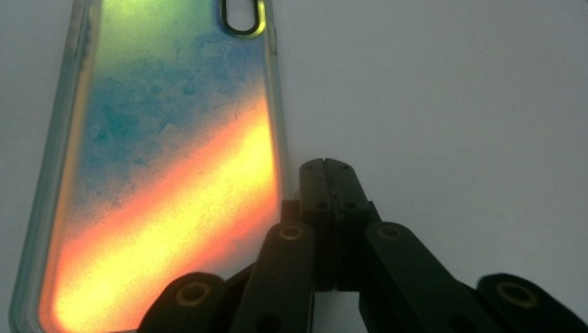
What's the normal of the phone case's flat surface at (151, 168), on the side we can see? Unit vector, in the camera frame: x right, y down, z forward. x=0.21, y=-0.35, z=-0.91
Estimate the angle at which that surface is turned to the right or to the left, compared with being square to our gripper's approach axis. 16° to the right
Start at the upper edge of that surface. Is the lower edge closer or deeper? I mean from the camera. closer
